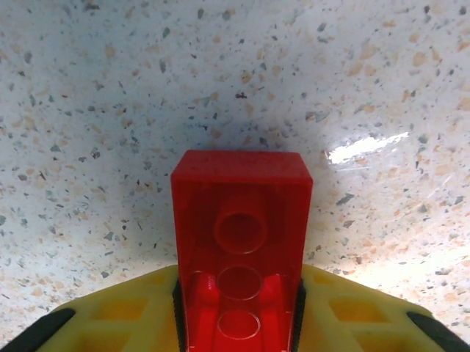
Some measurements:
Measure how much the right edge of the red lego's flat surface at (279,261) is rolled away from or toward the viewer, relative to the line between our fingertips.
0°
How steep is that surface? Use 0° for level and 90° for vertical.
4°
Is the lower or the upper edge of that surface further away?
The lower edge
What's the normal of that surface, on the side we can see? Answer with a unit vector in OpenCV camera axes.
x=-0.01, y=0.34, z=-0.94
